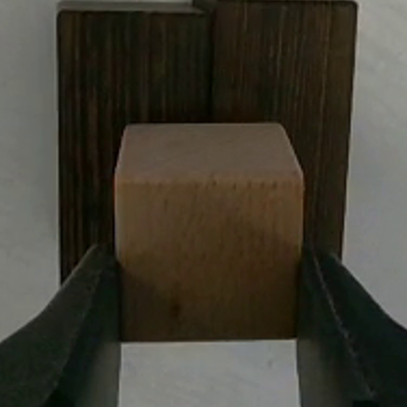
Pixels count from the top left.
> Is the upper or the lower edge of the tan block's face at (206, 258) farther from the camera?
Lower.
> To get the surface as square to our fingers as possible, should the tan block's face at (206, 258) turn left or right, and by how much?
Turn it 4° left.
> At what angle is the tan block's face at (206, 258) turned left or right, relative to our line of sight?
2° right.
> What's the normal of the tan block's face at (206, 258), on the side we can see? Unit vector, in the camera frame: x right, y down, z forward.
x=0.03, y=0.32, z=-0.95
